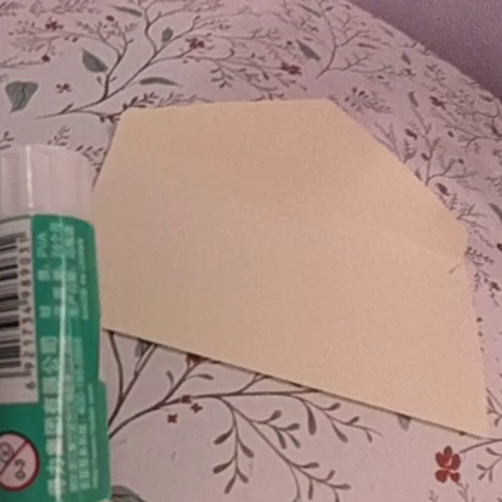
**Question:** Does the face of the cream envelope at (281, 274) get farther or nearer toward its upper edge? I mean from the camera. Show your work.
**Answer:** Normal (right, down, forward): x=0.35, y=-0.61, z=-0.71
Result: farther

